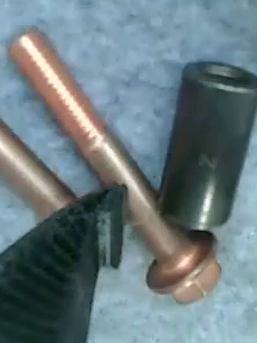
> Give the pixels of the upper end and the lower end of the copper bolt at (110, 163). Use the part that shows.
(19, 36) and (204, 295)
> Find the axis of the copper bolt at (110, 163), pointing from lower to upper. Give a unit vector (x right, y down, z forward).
x=-0.55, y=-0.78, z=-0.30
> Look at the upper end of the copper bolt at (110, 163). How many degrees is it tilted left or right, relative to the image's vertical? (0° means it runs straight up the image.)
left by 35 degrees
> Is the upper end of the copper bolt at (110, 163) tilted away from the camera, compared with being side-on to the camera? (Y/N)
N
